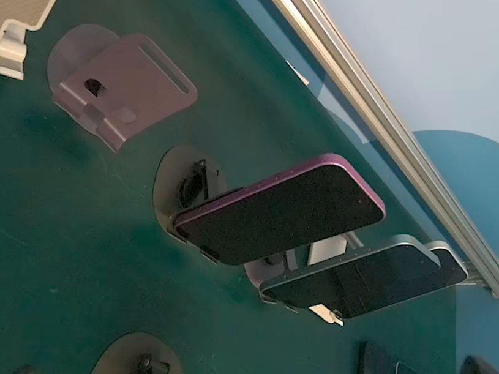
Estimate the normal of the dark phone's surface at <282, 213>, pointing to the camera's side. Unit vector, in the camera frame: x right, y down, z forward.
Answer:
[-0.11, 0.81, -0.58]
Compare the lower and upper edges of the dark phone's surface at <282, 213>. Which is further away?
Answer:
The lower edge.
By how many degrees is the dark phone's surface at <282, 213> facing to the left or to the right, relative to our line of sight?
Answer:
To the left by 7°.
